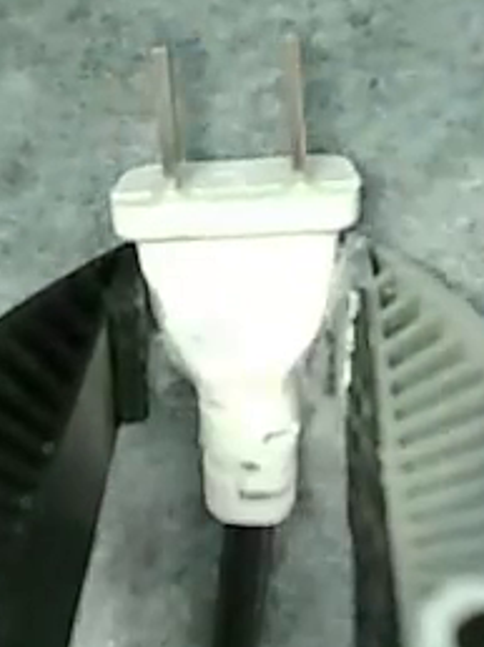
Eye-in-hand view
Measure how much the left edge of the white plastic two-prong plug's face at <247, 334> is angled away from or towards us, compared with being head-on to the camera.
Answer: 1 degree away
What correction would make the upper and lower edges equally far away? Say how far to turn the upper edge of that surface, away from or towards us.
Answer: turn it 18 degrees away from us
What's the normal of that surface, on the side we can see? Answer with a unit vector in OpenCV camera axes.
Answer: (-0.03, 0.30, -0.95)
